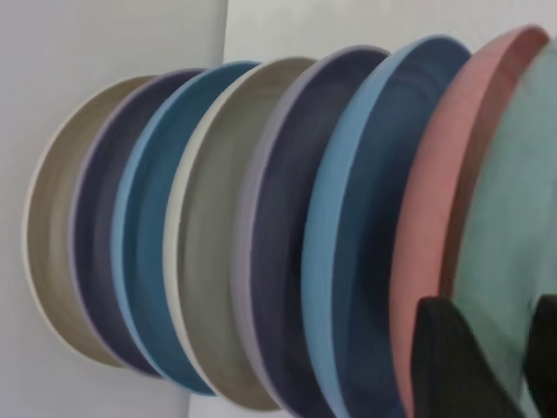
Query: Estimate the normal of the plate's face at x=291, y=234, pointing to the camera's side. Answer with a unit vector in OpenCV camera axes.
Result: [0.75, 0.08, -0.66]
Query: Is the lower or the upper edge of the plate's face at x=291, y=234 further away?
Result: The lower edge
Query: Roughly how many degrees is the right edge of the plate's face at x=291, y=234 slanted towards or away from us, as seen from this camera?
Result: 50 degrees away from us
